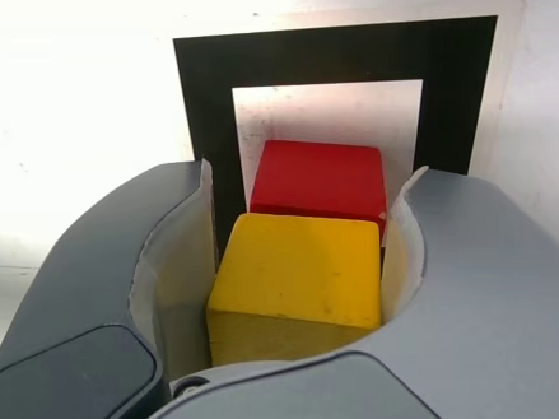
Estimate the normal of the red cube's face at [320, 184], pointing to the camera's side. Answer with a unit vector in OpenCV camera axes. x=0.04, y=-0.79, z=-0.61
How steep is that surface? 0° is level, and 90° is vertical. 90 deg
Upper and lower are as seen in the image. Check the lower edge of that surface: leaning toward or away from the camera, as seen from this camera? toward
